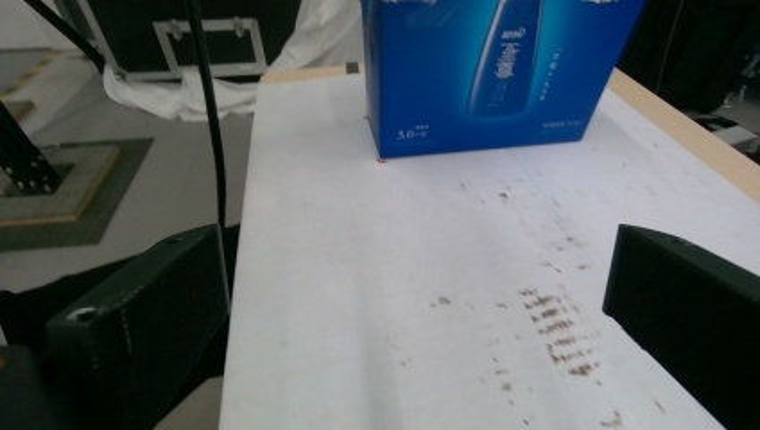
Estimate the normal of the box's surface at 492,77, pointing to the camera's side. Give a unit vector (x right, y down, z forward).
[0.14, 0.69, -0.71]
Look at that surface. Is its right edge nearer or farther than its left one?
Farther
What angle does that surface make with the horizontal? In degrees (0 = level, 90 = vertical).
90 degrees
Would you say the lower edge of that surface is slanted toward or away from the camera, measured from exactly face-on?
Away from the camera
